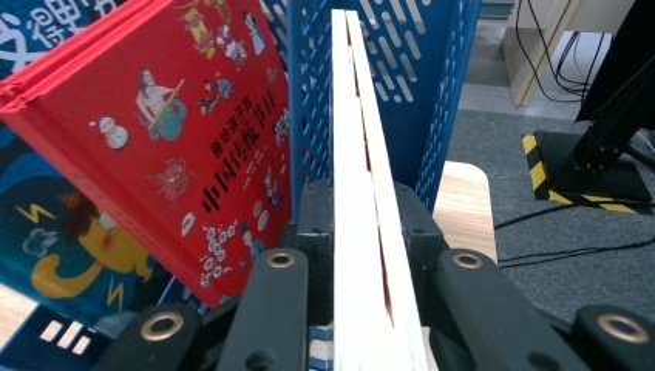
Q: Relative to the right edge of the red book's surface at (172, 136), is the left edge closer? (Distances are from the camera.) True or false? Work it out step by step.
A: Normal (right, down, forward): (0.94, 0.02, -0.33)
Result: True.
